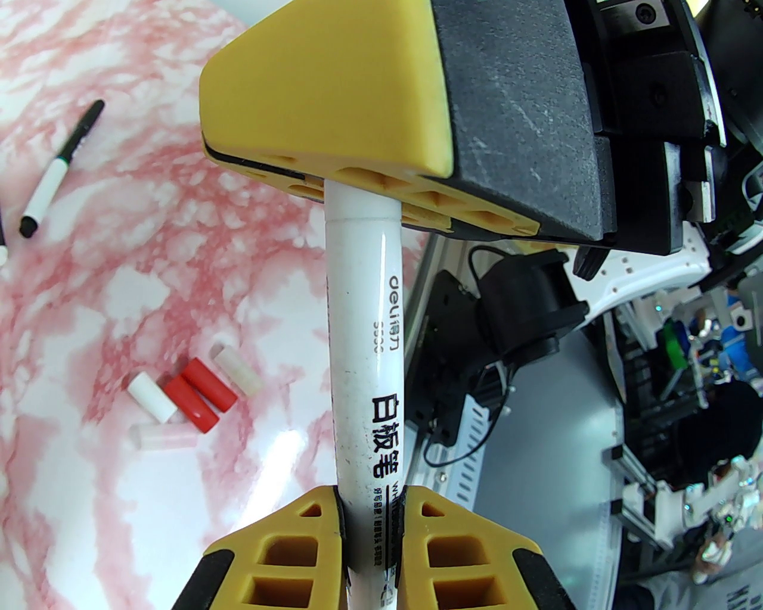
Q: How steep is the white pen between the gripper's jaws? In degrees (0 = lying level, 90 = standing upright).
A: 27°
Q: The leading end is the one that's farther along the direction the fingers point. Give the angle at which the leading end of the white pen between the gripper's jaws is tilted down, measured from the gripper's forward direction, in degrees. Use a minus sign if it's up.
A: -68
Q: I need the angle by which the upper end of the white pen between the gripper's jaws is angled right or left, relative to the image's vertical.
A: 2° left
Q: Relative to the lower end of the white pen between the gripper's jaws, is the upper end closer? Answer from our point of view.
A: yes
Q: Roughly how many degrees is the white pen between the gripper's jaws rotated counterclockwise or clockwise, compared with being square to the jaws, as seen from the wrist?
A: 2° counterclockwise
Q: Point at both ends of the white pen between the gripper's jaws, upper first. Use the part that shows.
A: column 361, row 179 and column 373, row 609
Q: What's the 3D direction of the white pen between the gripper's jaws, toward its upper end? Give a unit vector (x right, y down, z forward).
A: [-0.02, -1.00, -0.09]
